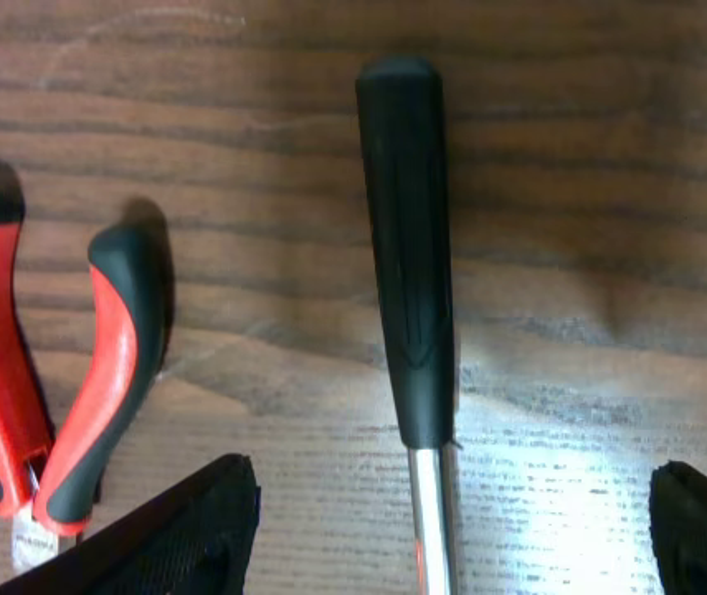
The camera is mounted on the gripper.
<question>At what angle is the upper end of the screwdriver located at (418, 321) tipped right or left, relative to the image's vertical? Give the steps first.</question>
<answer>Ends: upper (397, 57); lower (440, 594)
Result: Left by 5°</answer>
